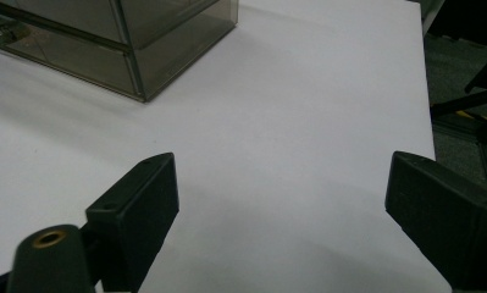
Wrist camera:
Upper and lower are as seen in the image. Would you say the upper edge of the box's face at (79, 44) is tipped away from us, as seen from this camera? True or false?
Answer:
False
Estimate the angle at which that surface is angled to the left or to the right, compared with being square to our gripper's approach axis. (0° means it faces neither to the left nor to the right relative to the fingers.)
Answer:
25° left
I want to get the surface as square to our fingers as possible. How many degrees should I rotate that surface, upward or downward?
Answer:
Turn it 26° up
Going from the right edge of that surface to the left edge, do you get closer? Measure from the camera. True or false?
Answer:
False
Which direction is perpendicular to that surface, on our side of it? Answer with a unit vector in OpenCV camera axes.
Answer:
x=-0.42, y=0.64, z=-0.65
